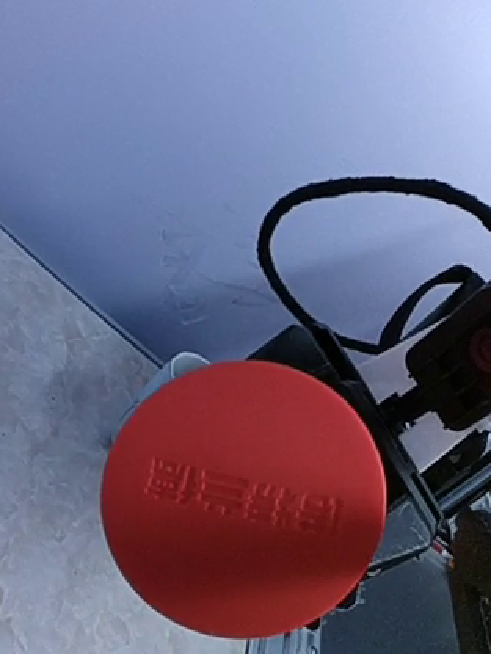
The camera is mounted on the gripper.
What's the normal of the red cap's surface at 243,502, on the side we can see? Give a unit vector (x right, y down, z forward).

x=0.02, y=-0.22, z=-0.98

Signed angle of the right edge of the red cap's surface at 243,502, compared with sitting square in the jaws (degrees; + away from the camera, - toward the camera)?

-2

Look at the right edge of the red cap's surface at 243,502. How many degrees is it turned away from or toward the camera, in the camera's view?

away by 1 deg

